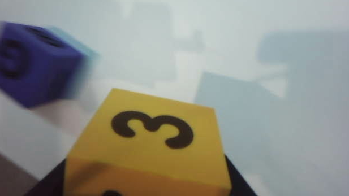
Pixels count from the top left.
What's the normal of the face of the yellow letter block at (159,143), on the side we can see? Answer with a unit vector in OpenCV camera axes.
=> x=0.15, y=-0.88, z=-0.46
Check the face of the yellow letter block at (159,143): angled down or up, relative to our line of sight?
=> Up
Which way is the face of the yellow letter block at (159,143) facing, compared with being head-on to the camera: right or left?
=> Right
